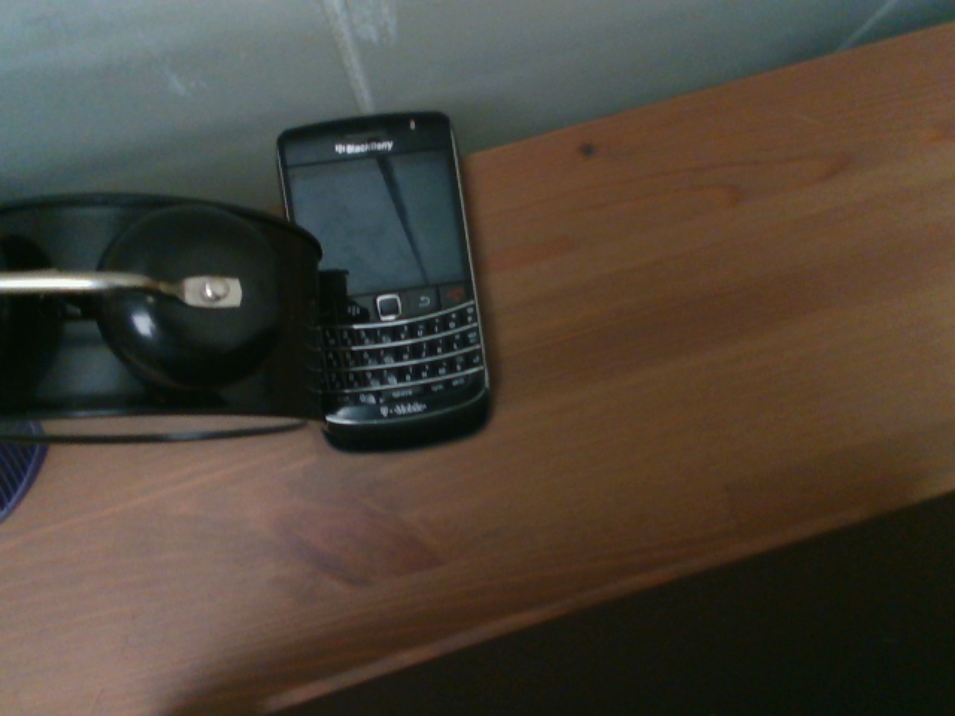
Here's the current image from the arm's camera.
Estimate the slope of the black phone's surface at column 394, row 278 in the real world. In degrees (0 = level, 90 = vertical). 3 degrees
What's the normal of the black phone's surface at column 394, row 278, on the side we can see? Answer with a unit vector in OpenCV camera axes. (0.08, 0.01, -1.00)
